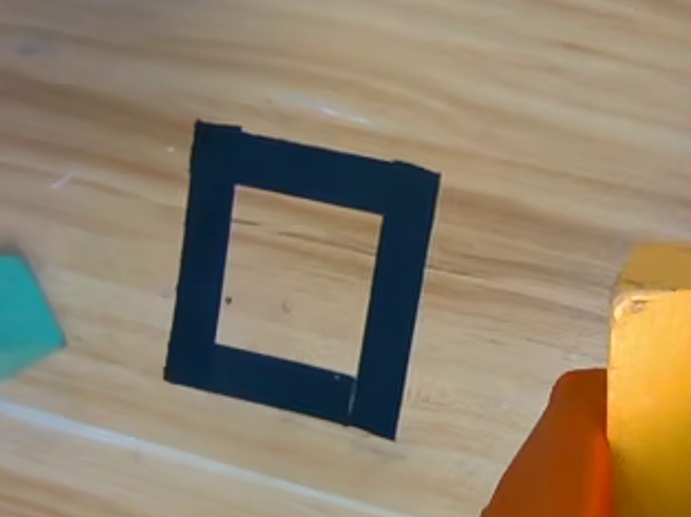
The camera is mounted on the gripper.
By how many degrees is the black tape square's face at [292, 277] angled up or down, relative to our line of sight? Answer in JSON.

{"direction": "down", "degrees": 3}

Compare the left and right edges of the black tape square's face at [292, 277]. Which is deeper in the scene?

the left edge

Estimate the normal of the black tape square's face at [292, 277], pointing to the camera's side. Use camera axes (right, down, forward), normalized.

(-0.53, 0.02, -0.85)

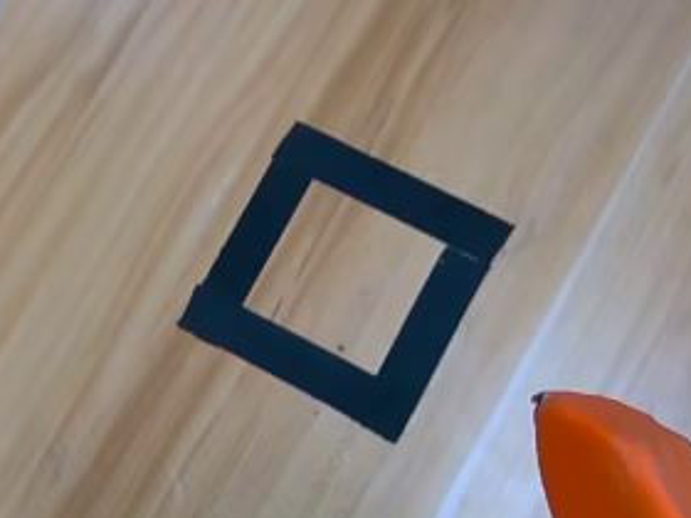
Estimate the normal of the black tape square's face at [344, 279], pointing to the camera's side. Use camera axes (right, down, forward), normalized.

(-0.03, -0.29, -0.96)

